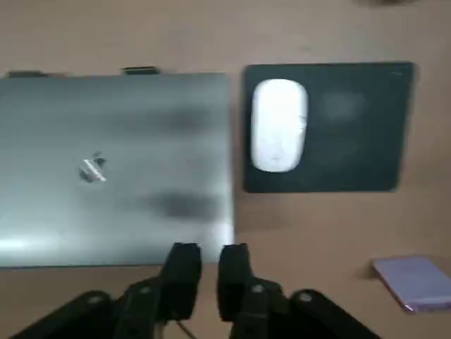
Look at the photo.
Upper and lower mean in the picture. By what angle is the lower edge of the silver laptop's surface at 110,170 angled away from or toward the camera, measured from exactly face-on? 4° toward
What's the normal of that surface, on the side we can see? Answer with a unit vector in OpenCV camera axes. (0.00, -0.07, -1.00)
